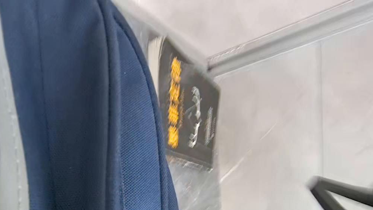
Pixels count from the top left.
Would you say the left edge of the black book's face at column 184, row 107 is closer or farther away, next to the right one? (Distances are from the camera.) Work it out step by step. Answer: Normal (right, down, forward): (0.89, -0.15, -0.43)
Result: closer
